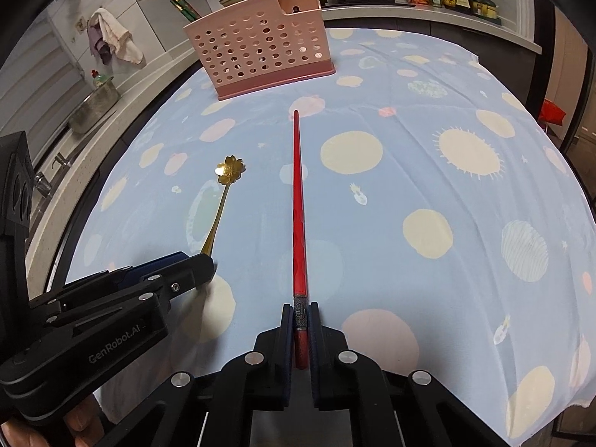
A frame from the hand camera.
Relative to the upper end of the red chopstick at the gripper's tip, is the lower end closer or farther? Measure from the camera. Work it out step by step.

Ends: lower <302, 368>; upper <296, 110>
Axis, upper to lower (right, down, forward): [0.02, 0.80, -0.60]
Result: Closer

